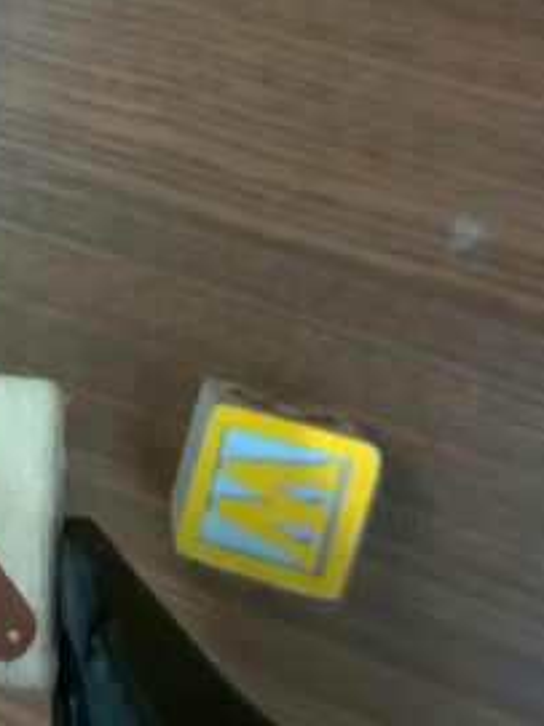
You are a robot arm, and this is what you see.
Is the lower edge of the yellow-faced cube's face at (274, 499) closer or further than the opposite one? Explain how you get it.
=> Normal (right, down, forward): [0.12, 0.16, -0.98]
Result: further
